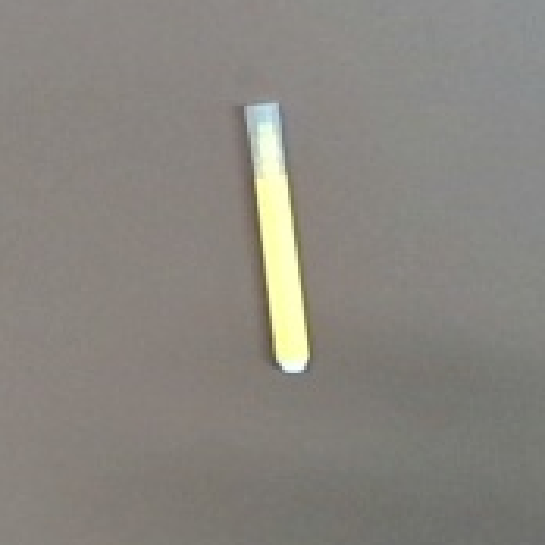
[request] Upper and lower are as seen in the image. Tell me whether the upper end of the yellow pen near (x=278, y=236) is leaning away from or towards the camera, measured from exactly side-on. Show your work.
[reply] Ends: upper (x=262, y=103); lower (x=294, y=371)
Axis, lower to upper (right, down, forward): [-0.11, -0.97, -0.23]
Result: towards
